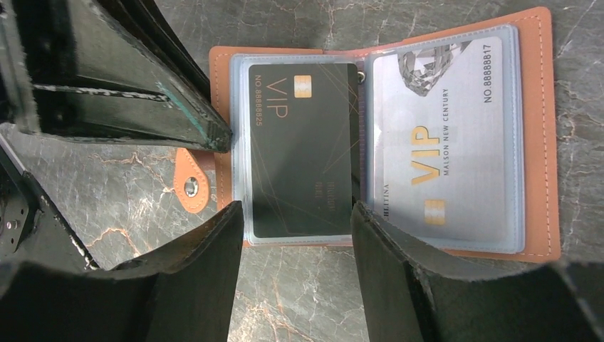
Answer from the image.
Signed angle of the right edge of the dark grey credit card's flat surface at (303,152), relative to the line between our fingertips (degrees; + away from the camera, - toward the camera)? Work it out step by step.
Normal (right, down, forward): (-0.06, 0.00, -1.00)
Line between the fingertips: (1.00, 0.00, 0.00)
Result: -3

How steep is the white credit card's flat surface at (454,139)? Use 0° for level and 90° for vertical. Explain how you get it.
Normal (right, down, forward): (-0.42, 0.00, -0.91)
Up: (-0.47, -0.02, -0.88)
Result: 3°

